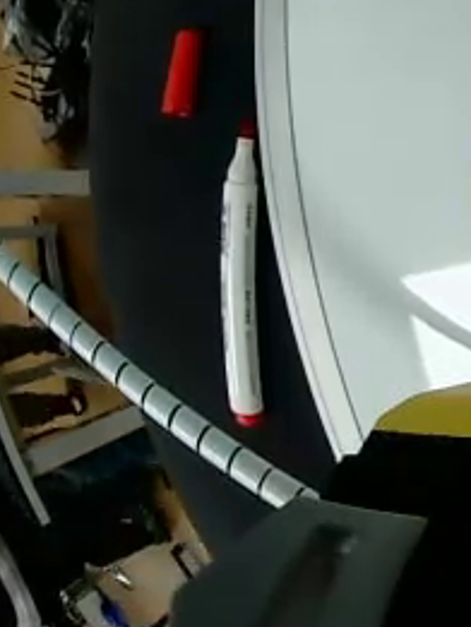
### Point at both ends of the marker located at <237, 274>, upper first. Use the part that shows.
<246, 123> and <250, 426>

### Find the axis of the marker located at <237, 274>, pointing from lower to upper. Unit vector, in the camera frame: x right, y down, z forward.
x=0.00, y=-0.95, z=-0.31

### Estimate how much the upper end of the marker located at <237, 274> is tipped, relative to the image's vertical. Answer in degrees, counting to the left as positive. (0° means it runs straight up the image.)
1

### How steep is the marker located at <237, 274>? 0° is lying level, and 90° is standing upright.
1 deg

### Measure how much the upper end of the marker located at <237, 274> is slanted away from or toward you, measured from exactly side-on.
Toward me by 15 deg

